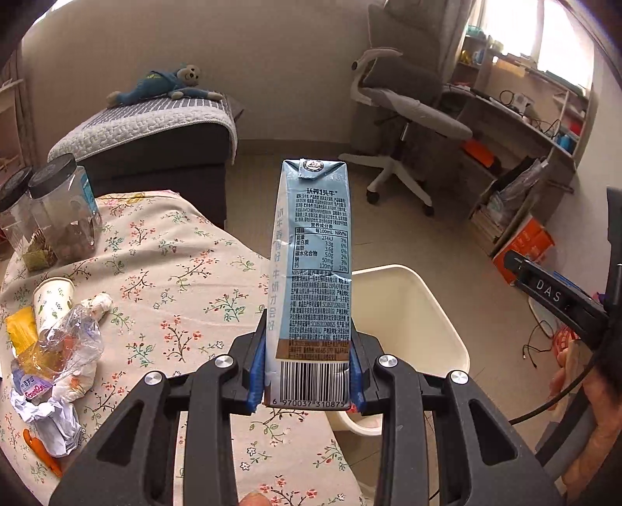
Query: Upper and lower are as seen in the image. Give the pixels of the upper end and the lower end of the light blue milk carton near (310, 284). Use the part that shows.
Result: (315, 159) and (303, 409)
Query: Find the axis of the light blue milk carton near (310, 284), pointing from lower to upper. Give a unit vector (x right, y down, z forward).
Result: [0.05, -0.95, 0.32]
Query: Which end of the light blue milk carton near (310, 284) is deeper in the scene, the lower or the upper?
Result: upper
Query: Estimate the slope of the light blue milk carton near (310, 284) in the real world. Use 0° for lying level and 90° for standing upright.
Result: 27 deg
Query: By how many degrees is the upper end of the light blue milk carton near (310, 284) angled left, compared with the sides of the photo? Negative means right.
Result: -3
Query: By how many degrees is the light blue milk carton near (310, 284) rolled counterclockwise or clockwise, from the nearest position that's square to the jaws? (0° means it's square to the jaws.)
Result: clockwise by 3 deg
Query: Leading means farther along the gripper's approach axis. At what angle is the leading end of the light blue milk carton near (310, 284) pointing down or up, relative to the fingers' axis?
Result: up by 57 deg
